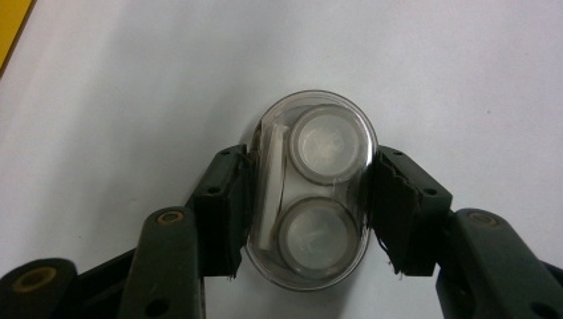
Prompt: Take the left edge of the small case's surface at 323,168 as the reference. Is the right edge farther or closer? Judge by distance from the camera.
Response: Farther.

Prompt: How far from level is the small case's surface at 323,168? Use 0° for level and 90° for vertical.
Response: 5 degrees.

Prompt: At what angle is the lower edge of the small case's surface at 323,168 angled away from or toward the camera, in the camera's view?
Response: 2 degrees toward the camera.

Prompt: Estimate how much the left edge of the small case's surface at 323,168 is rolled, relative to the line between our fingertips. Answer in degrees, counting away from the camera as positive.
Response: -5

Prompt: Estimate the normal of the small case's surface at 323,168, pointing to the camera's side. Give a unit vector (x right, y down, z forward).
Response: (0.09, -0.06, -0.99)

